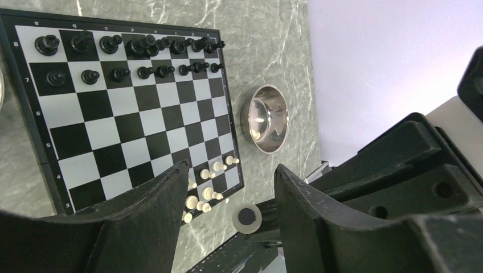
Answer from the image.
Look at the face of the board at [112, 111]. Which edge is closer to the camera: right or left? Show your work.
Normal (right, down, forward): [0.76, 0.01, -0.65]
Result: Left.
